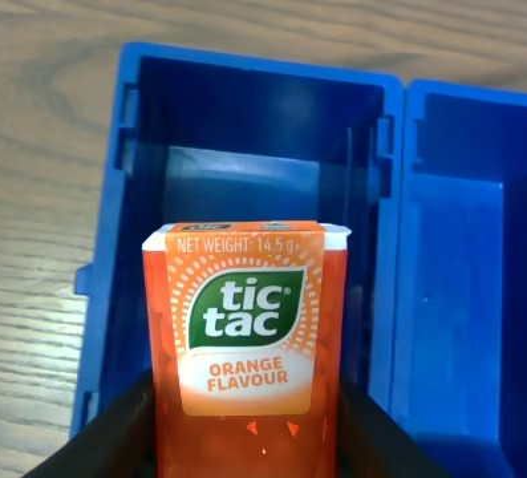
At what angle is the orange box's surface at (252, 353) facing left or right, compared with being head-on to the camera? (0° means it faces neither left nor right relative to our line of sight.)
1 degree right
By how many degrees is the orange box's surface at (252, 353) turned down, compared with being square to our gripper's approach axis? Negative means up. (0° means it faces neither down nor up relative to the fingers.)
-22
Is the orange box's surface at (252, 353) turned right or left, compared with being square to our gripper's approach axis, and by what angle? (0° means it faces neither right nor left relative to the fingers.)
4 degrees right
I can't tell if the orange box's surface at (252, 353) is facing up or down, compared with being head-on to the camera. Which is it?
Down
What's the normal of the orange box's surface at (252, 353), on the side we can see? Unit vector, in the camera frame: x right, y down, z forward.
[0.05, 0.08, -1.00]
